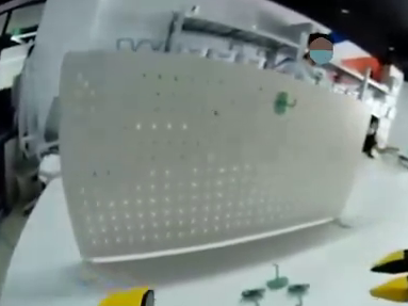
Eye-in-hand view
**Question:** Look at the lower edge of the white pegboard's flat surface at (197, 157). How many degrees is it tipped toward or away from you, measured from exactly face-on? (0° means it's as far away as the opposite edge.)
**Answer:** 18 deg away

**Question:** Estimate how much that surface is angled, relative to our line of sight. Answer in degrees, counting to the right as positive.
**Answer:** 16

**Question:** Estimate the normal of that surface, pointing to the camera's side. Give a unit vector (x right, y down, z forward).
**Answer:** x=0.29, y=0.29, z=-0.91

